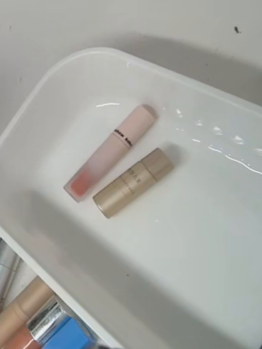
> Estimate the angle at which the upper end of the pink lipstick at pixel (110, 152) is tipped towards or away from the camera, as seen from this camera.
4° away
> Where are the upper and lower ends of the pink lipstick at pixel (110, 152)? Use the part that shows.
(152, 107) and (71, 196)
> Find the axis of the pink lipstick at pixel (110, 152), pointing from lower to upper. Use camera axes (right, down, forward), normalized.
[0.67, -0.74, 0.06]
